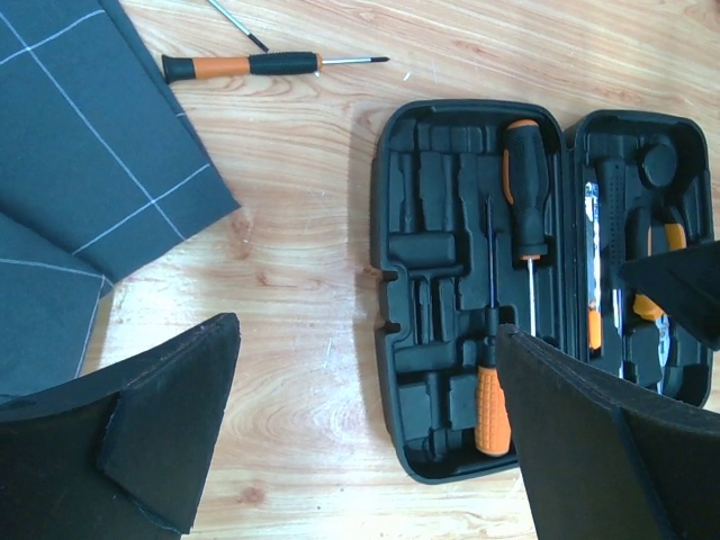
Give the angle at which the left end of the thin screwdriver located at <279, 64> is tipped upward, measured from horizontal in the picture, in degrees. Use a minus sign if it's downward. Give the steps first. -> Ends: left <163, 70>; right <388, 58>
Result: -3
